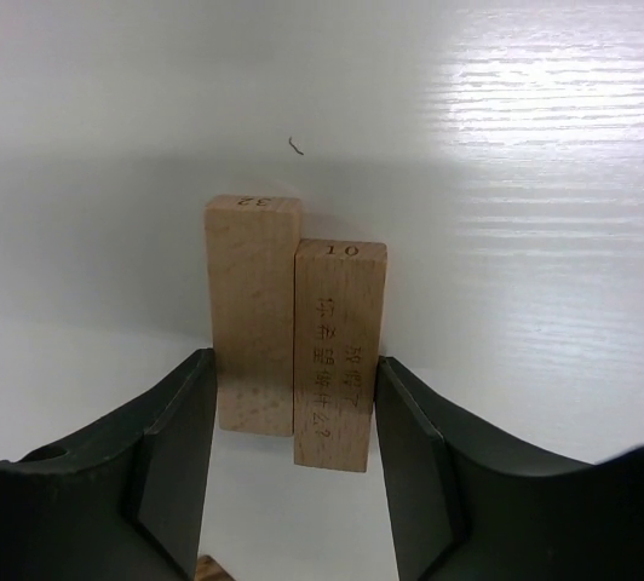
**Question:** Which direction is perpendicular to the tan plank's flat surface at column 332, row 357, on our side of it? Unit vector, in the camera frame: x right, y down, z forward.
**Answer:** [-0.09, 0.40, -0.91]

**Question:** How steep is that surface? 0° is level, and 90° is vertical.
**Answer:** 1 deg

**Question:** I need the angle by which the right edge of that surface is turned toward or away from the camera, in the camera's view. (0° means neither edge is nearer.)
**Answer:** toward by 5 deg

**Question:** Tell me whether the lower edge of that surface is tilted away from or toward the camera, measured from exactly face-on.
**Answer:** away

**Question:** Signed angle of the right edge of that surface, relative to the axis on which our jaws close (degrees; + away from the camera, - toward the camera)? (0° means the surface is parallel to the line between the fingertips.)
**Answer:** -8

